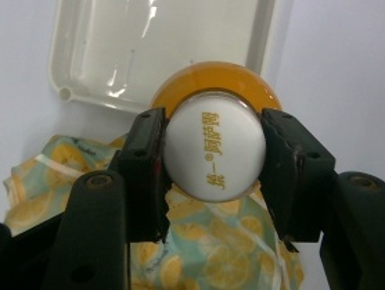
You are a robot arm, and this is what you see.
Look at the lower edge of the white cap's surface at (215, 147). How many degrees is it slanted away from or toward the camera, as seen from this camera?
13 degrees away from the camera
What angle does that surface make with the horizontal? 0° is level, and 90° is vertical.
4 degrees
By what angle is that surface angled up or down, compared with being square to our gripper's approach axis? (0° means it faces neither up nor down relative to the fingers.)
9 degrees up
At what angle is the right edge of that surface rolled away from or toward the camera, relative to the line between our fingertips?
5 degrees toward the camera
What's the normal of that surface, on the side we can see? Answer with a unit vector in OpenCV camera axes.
[-0.06, 0.22, -0.97]
